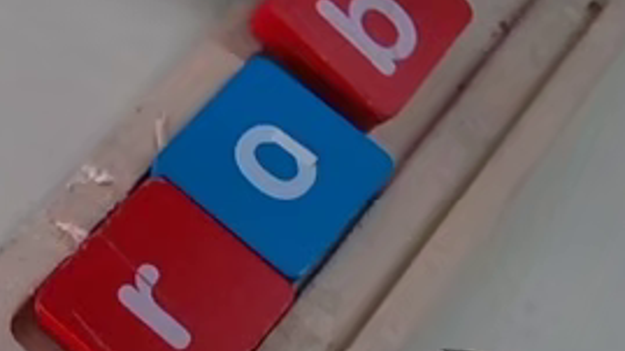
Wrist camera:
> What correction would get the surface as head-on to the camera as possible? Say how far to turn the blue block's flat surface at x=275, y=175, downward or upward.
turn it 28 degrees downward
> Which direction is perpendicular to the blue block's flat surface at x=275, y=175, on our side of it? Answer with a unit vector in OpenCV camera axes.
(0.35, -0.44, -0.83)
